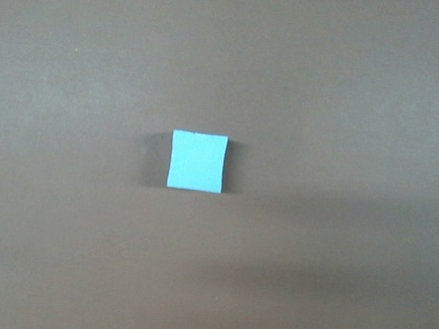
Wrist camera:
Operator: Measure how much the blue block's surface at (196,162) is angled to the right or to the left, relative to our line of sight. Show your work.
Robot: Normal (right, down, forward): x=0.09, y=0.04, z=-0.99
Result: right by 2°
